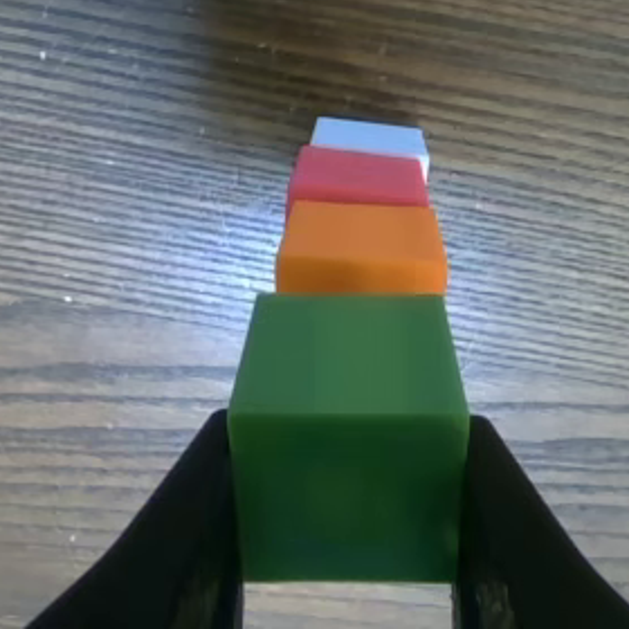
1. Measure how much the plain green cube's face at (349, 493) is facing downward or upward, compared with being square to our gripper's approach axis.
14° up
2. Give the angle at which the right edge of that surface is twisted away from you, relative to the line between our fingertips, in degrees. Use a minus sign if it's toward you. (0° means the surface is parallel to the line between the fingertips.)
1
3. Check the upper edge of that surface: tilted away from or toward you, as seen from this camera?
toward
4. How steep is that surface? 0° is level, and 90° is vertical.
7°
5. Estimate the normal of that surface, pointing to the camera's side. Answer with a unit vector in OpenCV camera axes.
(-0.02, 0.35, -0.94)
